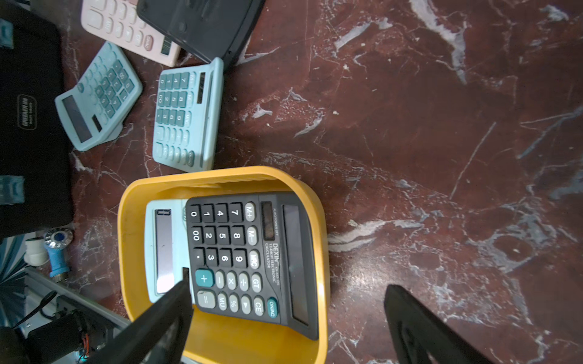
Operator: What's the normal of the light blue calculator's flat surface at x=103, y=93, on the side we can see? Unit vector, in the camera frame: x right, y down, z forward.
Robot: x=-0.28, y=-0.04, z=-0.96
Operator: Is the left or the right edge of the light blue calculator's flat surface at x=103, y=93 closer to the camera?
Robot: the right edge
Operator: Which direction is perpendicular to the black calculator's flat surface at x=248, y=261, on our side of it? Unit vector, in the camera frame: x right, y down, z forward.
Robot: x=-0.30, y=0.07, z=-0.95
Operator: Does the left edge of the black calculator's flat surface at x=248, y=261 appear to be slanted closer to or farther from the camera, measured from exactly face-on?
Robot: farther
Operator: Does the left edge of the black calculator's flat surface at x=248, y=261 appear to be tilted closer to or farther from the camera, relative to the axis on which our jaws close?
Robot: farther
